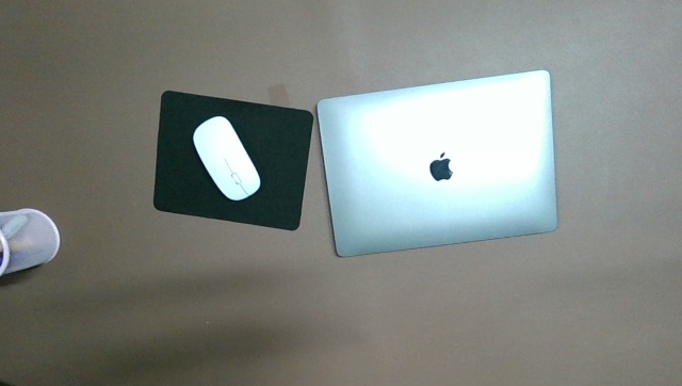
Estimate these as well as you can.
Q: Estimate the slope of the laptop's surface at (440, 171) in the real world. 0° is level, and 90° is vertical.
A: 0 degrees
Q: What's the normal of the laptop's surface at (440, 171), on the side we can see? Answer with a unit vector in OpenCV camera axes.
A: (-0.03, 0.03, -1.00)
